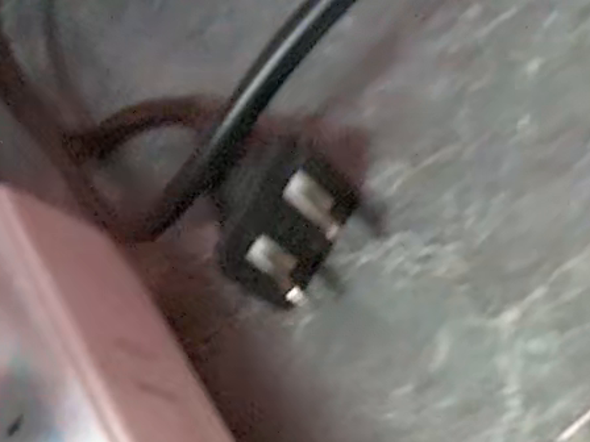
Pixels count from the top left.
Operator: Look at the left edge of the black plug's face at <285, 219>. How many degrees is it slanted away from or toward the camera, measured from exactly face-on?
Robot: 3° toward the camera.
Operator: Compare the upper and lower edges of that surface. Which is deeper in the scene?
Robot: The lower edge.
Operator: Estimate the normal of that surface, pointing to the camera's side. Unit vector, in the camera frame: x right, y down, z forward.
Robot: x=0.06, y=0.20, z=-0.98
